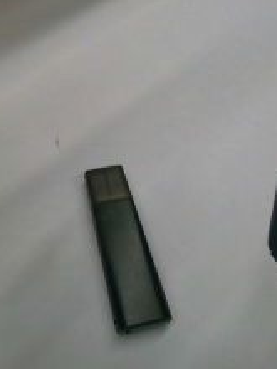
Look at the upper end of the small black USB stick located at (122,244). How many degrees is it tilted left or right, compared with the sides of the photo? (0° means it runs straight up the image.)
14° left.
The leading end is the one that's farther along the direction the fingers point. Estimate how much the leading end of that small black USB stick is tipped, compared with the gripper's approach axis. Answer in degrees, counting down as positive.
-39
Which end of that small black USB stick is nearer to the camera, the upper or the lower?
Lower.
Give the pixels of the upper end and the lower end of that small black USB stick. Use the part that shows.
(103,167) and (144,328)
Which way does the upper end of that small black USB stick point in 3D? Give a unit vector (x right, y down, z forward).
x=-0.26, y=-0.85, z=0.46
